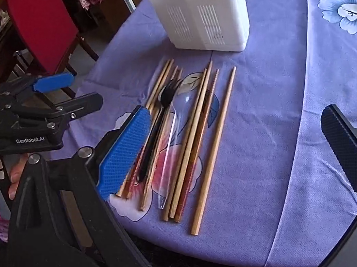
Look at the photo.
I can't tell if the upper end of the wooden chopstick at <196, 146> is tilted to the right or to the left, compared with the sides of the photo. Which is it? right
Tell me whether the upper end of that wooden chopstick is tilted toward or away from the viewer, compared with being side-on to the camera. away
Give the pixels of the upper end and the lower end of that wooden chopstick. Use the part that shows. <217, 68> and <177, 222>
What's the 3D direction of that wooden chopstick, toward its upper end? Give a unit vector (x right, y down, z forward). x=0.30, y=-0.92, z=0.26
